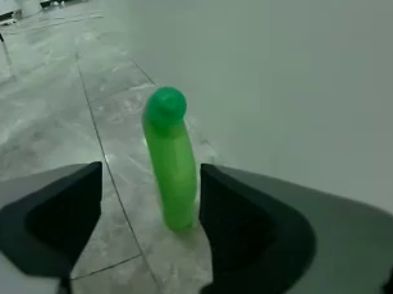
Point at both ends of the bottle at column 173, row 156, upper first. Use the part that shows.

column 162, row 87 and column 184, row 231

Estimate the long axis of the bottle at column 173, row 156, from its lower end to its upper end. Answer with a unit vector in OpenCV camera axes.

[-0.05, -0.74, -0.67]

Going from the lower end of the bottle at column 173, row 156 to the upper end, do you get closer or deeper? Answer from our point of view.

Closer

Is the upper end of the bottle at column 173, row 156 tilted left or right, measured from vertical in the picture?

Left

